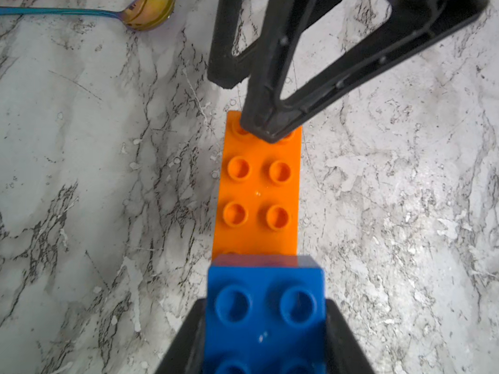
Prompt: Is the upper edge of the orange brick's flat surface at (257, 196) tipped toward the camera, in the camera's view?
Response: No

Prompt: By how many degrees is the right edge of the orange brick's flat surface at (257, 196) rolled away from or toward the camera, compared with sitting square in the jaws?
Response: 0°

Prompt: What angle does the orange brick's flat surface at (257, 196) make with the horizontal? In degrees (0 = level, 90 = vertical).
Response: 8°

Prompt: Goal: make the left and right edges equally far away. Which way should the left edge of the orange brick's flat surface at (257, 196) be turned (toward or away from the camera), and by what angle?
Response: 0°

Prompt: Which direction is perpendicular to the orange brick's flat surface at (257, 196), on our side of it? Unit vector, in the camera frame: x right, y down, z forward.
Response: x=-0.03, y=-0.24, z=-0.97

